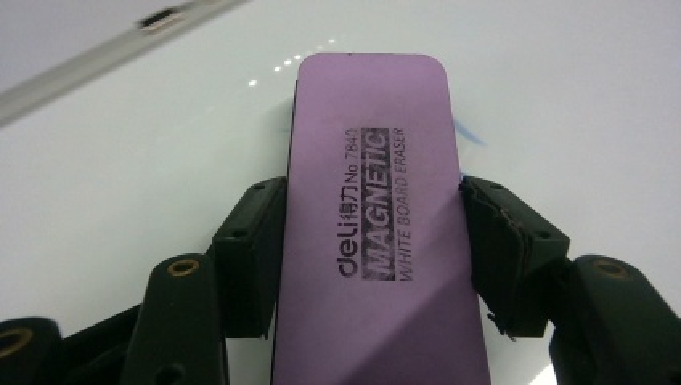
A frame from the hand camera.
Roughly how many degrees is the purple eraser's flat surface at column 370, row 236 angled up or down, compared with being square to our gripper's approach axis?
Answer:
41° up
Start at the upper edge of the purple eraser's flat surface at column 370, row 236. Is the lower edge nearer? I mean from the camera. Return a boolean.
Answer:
true
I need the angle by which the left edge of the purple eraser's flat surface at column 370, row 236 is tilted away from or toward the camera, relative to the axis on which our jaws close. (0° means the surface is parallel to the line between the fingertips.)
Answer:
2° toward the camera
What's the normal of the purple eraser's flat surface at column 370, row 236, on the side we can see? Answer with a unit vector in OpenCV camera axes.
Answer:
x=0.03, y=-0.38, z=-0.93
